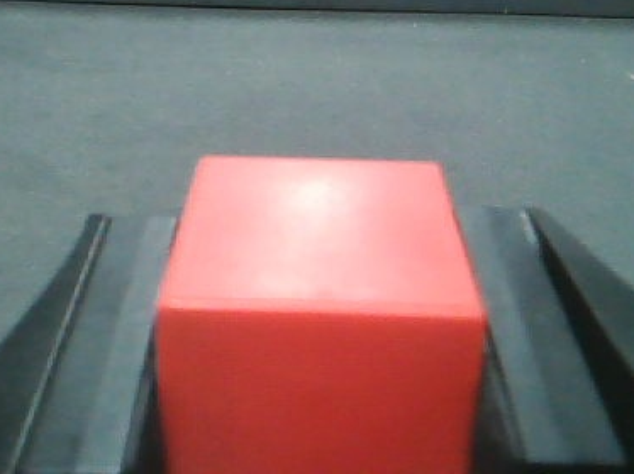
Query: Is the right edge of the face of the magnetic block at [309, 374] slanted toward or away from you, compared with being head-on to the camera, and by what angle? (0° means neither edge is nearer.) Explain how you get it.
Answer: Normal (right, down, forward): x=-0.03, y=0.44, z=-0.90
Result: 3° toward me
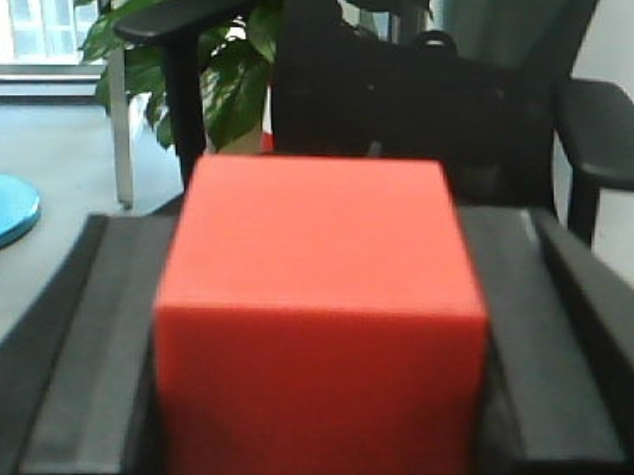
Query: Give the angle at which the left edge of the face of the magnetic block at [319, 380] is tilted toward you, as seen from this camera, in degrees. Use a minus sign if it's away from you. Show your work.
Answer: Normal (right, down, forward): x=0.01, y=0.57, z=-0.82
Result: 1
